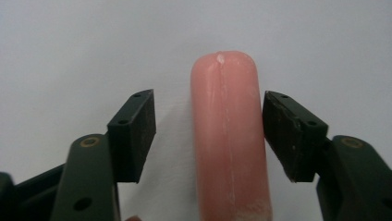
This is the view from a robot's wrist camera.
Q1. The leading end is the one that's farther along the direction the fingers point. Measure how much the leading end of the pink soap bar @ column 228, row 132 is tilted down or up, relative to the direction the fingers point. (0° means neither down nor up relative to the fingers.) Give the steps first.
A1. Ends: upper column 224, row 51; lower column 233, row 220
Axis, lower to upper (right, down, forward): (-0.03, -0.99, 0.13)
Fingers: (0.00, -0.30, 0.95)
Result: Up by 65°.

